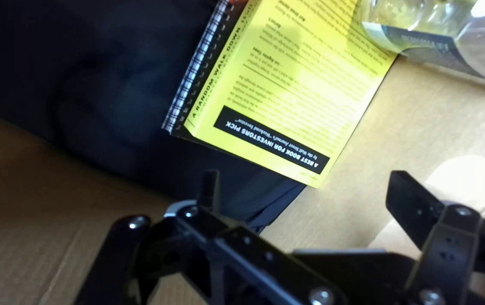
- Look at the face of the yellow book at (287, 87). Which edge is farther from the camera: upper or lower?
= Lower.
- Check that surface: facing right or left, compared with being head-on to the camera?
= Right.
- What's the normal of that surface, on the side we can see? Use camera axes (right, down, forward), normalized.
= x=0.27, y=0.35, z=-0.90
